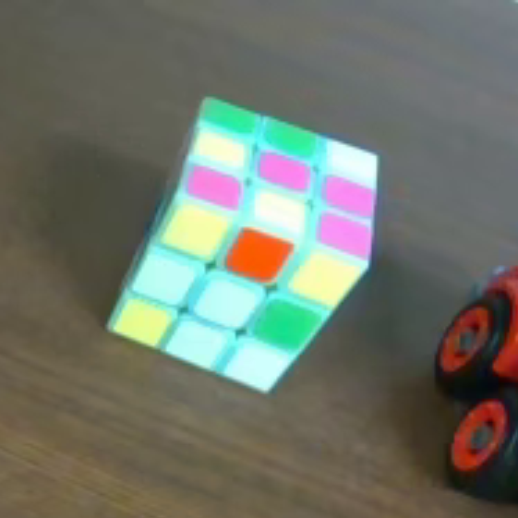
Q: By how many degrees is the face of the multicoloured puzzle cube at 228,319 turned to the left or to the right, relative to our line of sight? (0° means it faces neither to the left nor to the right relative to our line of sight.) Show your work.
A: Normal (right, down, forward): [-0.11, 0.60, -0.79]
Result: 10° left
